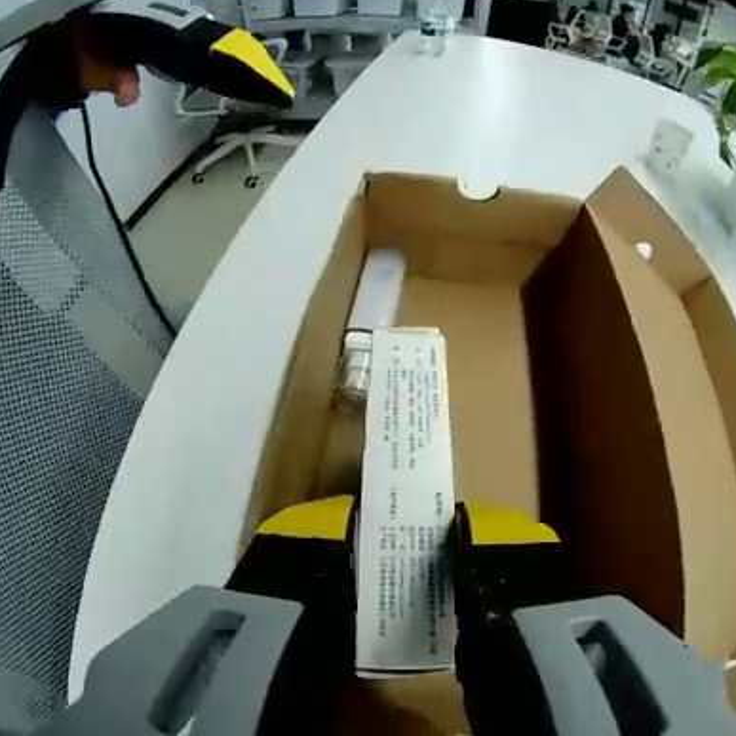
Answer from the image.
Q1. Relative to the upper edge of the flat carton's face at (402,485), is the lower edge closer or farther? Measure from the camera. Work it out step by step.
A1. Normal (right, down, forward): (0.03, -0.56, -0.82)
Result: closer

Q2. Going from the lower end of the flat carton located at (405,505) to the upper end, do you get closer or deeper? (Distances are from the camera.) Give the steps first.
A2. Ends: upper (403,328); lower (408,679)
Axis, lower to upper (right, down, forward): (0.05, -0.82, 0.57)
Result: deeper

